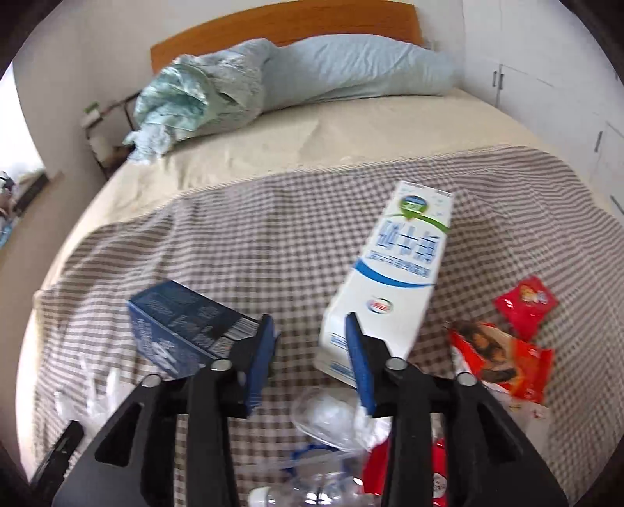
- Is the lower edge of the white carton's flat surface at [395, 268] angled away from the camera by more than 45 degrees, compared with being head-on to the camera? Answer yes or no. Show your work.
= Normal (right, down, forward): x=-0.19, y=-0.63, z=-0.75
Result: No.
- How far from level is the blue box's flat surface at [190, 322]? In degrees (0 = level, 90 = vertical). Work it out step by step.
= Normal (right, down, forward): x=0.14, y=-0.88, z=-0.45
Up: x=-0.14, y=-0.63, z=-0.77
Result: 28 degrees.
